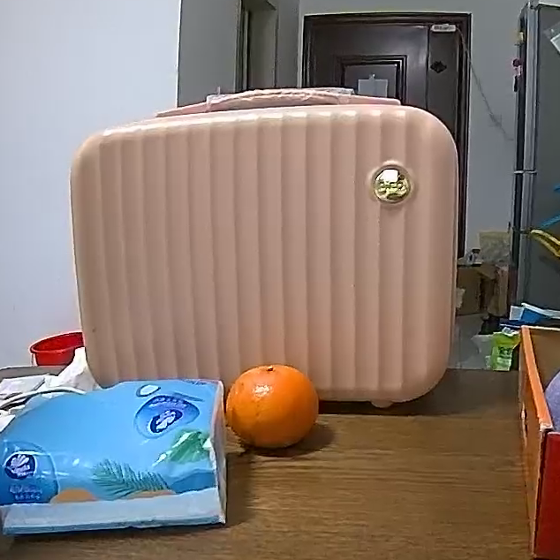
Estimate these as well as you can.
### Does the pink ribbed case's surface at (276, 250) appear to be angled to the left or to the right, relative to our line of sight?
left

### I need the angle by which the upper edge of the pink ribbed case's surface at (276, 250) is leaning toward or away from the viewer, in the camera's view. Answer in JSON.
{"direction": "toward", "degrees": 7}

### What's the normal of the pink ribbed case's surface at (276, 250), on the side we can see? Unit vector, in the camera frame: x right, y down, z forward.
[-0.20, 0.16, -0.97]

